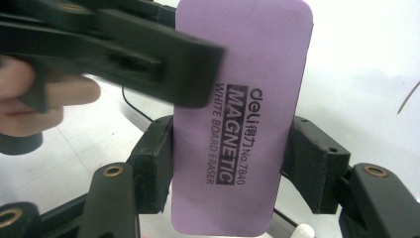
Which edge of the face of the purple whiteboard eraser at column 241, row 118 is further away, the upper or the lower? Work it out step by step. Normal (right, down, forward): [0.04, 0.33, -0.94]
Result: lower
